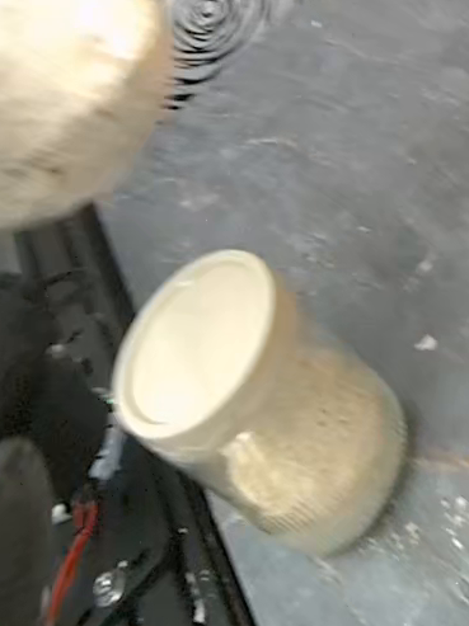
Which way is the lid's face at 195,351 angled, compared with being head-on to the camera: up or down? Up.
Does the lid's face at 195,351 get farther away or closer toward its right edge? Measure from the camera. Closer.
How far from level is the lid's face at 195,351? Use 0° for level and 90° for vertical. 1 deg.
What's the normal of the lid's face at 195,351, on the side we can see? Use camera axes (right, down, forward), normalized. x=-0.60, y=-0.49, z=-0.63
